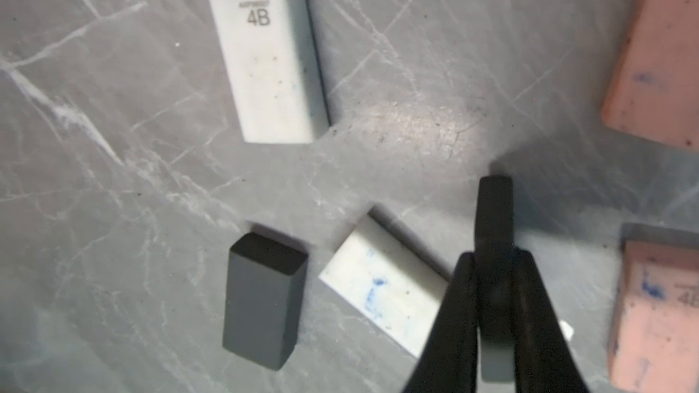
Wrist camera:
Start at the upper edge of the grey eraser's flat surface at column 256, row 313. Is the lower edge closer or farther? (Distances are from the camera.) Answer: Farther
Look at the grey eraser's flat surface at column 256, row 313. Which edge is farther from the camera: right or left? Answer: The left edge
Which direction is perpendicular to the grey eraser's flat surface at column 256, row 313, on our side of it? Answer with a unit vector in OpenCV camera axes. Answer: x=-0.47, y=0.52, z=-0.71
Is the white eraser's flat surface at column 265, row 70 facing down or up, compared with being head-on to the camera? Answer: Down
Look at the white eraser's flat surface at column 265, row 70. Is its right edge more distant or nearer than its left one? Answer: Nearer
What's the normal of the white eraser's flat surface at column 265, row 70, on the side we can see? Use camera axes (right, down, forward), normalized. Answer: x=-0.48, y=0.52, z=-0.71
